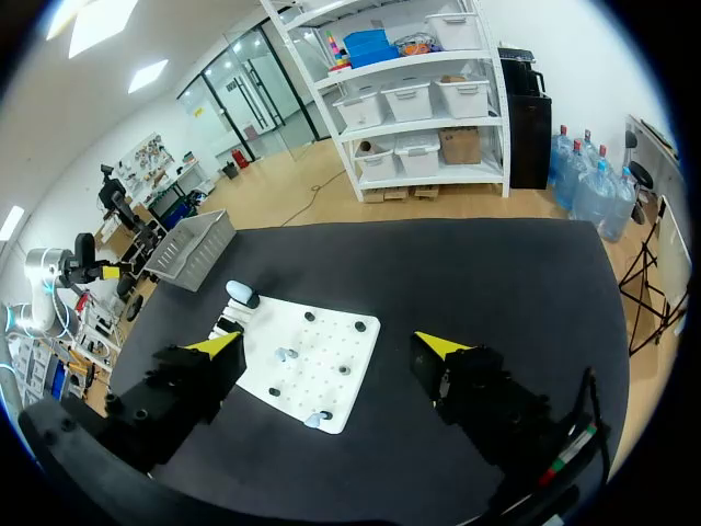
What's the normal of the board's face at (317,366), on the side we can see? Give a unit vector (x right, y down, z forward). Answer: (-0.32, -0.63, -0.71)
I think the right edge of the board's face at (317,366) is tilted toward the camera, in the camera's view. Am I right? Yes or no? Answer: Yes
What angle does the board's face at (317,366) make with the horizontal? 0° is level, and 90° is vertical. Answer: 1 degree
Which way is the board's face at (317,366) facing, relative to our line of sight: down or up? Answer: Up
